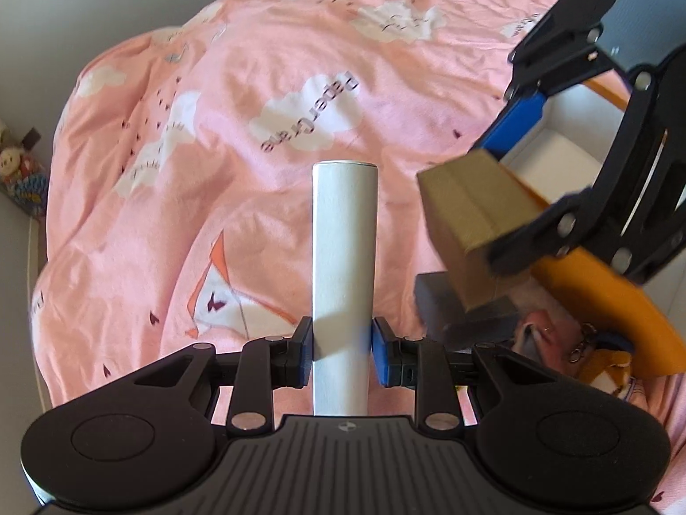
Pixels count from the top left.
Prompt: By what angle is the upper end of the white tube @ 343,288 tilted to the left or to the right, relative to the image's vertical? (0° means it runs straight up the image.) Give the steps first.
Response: Ends: upper 347,160; lower 338,416
Result: right by 2 deg

